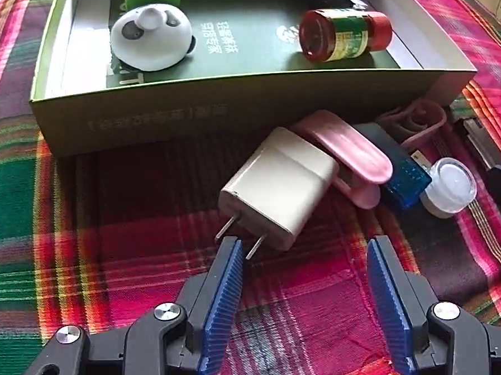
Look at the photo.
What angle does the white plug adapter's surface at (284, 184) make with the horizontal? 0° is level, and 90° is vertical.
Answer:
2 degrees.
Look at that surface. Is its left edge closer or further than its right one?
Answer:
Closer.
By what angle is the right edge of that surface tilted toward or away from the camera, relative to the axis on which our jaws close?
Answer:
14 degrees away.
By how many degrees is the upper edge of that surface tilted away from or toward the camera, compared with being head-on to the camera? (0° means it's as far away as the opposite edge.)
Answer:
31 degrees away.
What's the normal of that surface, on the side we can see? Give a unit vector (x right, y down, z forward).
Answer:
(0.12, -0.49, -0.86)
